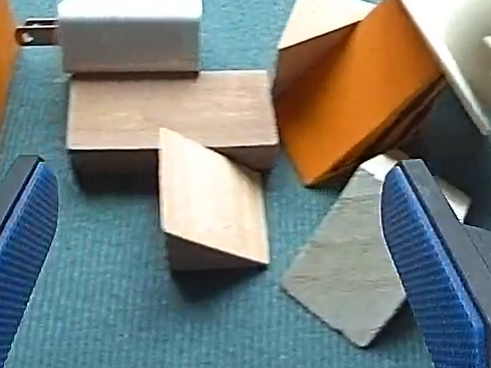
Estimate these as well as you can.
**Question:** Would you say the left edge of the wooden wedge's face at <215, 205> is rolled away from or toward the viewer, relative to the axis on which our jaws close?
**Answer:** Toward.

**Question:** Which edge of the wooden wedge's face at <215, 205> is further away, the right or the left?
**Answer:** The right edge.

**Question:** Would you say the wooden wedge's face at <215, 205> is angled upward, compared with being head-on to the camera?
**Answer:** Yes.

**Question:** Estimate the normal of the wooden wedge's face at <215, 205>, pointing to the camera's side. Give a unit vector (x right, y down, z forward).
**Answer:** (0.75, -0.35, -0.56)

